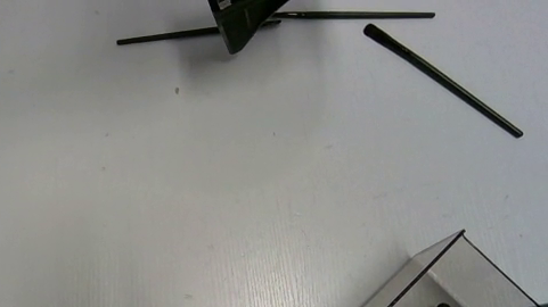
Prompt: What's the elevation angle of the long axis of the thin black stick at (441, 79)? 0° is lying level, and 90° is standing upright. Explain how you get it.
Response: Ends: left (366, 26); right (521, 135)
Axis, right to left (right, down, forward): [-0.77, -0.61, 0.19]
Up: [0.15, -0.45, -0.88]
Result: 1°

